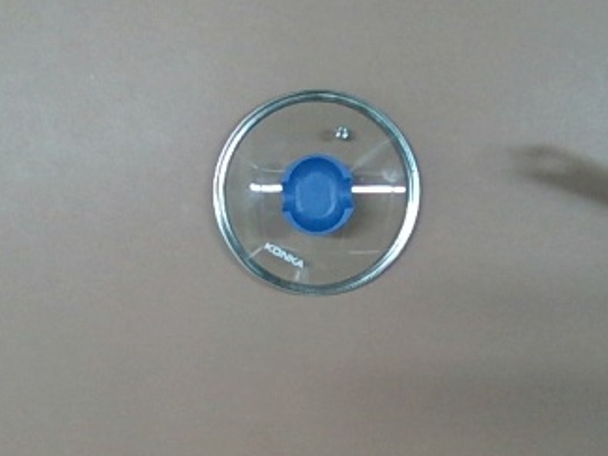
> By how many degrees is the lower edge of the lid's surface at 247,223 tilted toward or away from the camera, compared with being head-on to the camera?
2 deg away.
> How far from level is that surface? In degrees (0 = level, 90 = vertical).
0 deg.
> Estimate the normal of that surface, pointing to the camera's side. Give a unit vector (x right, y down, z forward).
(0.02, 0.04, -1.00)
